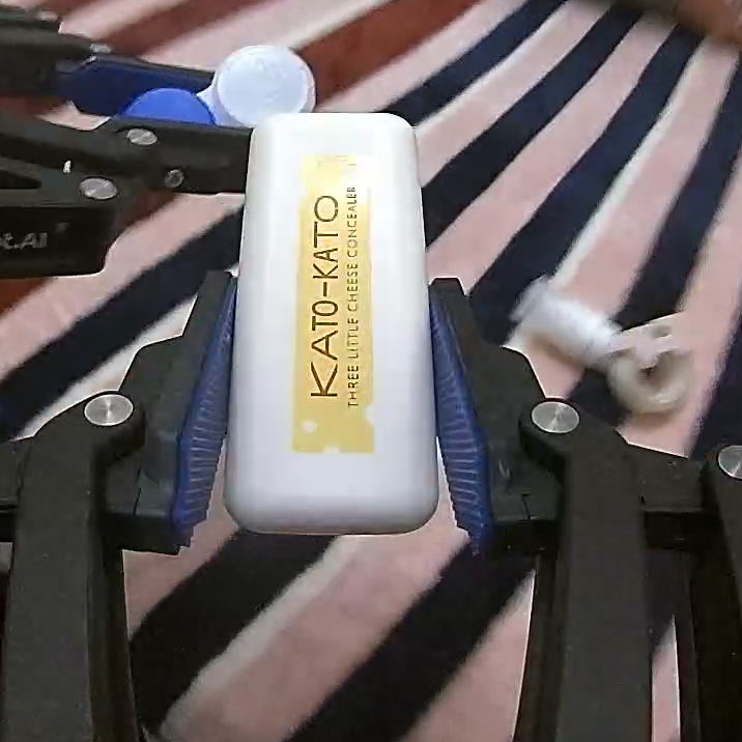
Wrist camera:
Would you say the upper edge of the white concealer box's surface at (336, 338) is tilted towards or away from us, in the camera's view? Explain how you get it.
Normal (right, down, forward): [0.10, -0.26, -0.96]
Result: away from us
